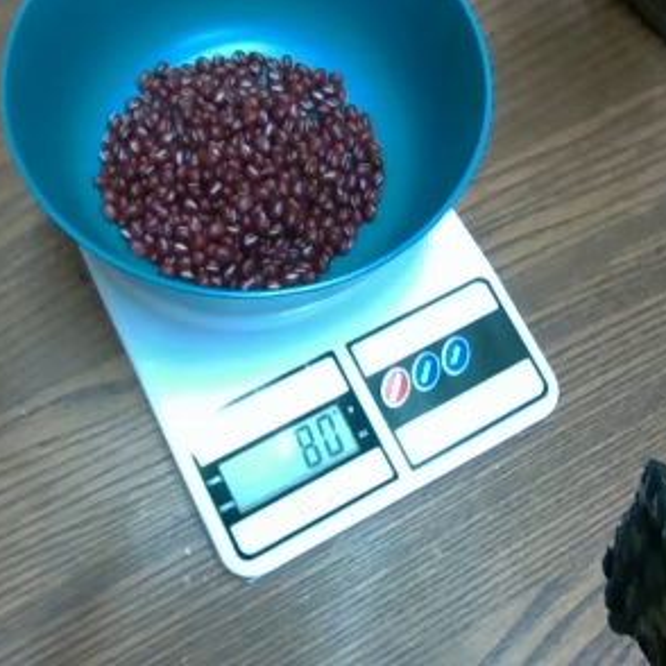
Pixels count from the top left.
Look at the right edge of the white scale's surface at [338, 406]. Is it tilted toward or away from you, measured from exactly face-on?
Away
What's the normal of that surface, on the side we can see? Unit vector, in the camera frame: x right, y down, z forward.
[0.15, -0.21, -0.97]
